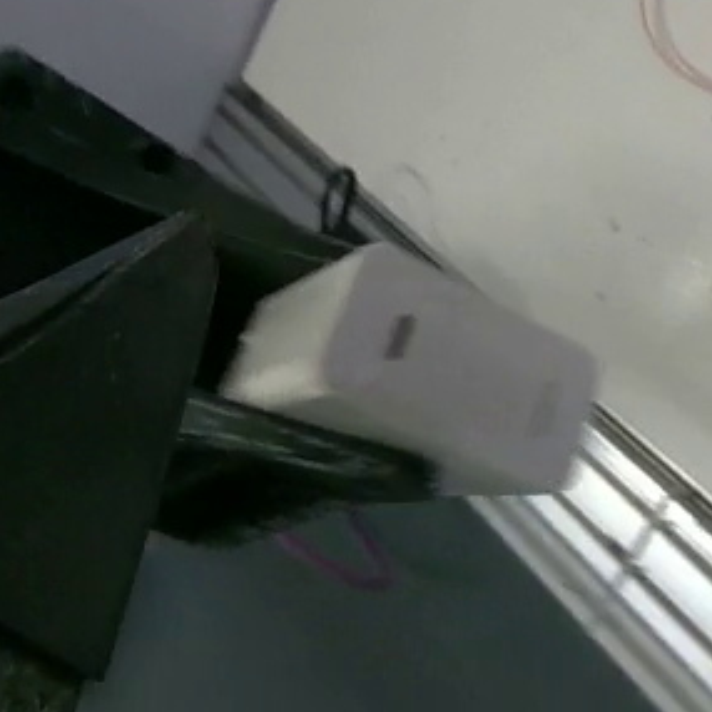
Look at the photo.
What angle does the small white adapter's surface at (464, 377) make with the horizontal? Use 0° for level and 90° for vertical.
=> 70°
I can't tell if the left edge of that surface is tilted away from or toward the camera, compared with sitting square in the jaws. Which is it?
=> toward
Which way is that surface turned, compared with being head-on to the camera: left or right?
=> right
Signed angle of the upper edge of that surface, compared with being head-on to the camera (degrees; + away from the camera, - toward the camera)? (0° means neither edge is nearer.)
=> -4
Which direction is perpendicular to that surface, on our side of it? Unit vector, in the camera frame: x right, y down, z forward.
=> (0.37, 0.05, -0.93)
